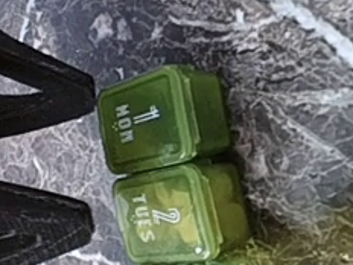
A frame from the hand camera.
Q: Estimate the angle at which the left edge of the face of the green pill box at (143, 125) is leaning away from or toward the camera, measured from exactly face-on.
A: 48 deg away.
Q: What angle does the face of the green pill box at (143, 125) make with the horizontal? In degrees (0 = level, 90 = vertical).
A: 2 deg.
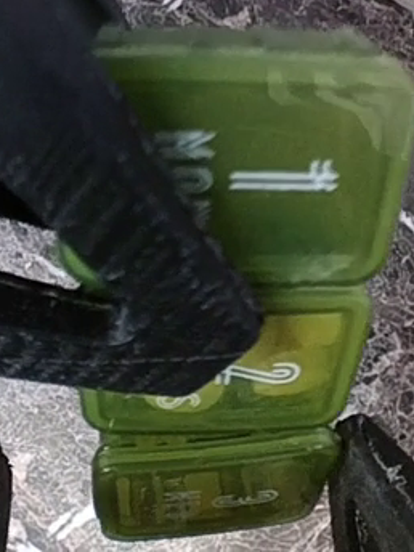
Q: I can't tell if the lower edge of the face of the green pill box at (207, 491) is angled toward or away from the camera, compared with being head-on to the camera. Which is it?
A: Away.
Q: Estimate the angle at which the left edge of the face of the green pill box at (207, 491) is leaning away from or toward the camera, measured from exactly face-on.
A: 11 deg toward.
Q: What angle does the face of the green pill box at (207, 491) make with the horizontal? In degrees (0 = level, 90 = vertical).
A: 34 deg.
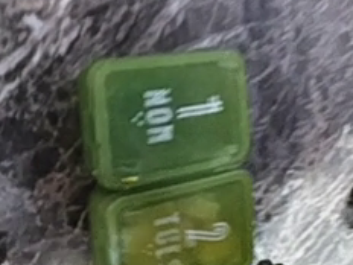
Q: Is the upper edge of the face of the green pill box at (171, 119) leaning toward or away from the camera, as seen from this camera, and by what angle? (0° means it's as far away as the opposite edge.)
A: 4 deg toward.
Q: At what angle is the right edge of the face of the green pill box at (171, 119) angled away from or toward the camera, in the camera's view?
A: 30 deg away.
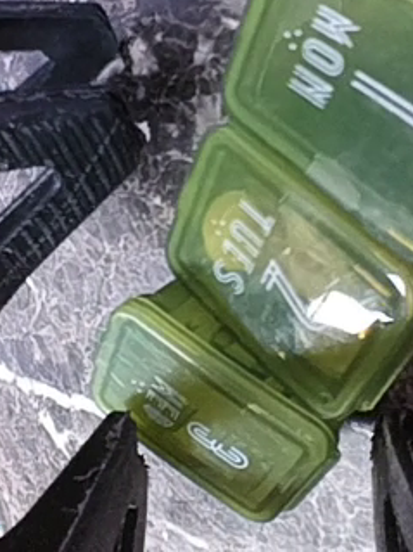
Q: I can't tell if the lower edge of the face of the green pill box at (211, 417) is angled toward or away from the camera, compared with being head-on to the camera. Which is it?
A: Away.
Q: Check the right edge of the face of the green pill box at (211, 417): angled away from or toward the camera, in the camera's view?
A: Toward.
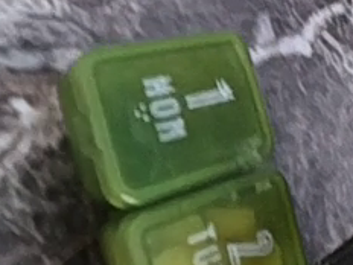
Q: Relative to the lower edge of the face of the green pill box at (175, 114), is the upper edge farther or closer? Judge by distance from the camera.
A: Farther.
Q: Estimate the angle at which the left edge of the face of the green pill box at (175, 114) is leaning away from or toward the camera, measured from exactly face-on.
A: 33 deg toward.
